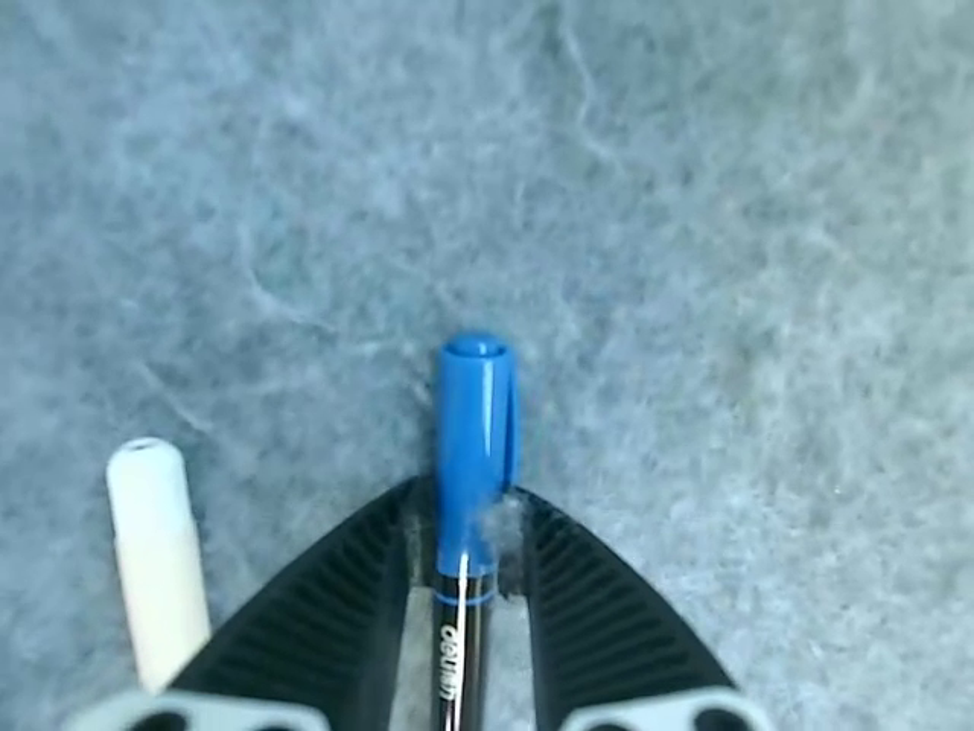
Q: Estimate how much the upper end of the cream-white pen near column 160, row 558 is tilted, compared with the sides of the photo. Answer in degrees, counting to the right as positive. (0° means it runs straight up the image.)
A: -9
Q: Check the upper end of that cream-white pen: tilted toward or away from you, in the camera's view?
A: toward me
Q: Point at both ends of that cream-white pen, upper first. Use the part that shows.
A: column 142, row 438 and column 179, row 684
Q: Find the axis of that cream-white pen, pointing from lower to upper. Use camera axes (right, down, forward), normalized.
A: [-0.04, -0.98, -0.21]
